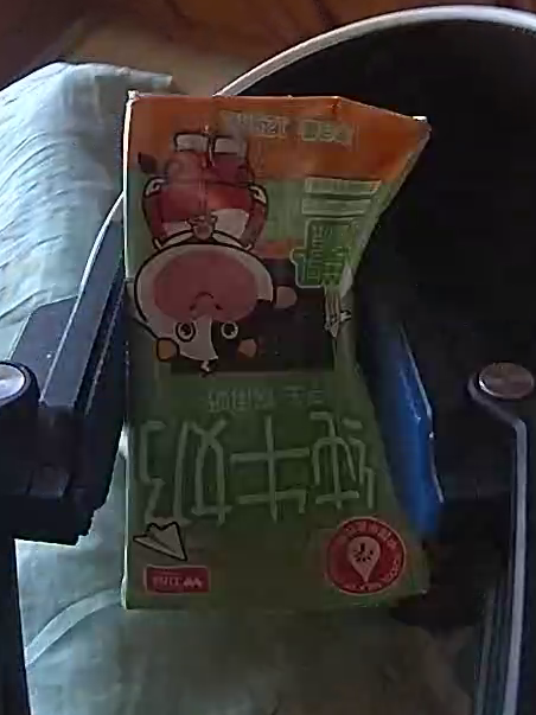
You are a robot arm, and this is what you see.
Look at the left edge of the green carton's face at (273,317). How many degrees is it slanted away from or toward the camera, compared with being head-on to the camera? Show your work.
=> Normal (right, down, forward): x=0.05, y=0.14, z=-0.99
Result: toward by 3°
